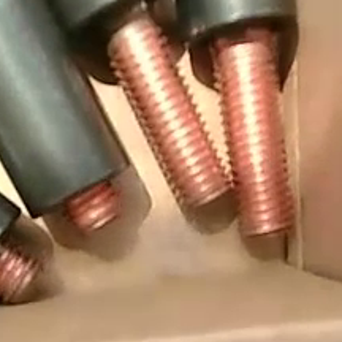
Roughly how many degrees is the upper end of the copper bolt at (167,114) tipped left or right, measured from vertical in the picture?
Left by 24°.
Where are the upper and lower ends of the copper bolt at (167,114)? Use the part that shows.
(124,17) and (207,203)
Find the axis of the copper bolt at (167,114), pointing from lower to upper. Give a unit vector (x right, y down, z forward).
(-0.43, -0.90, -0.02)
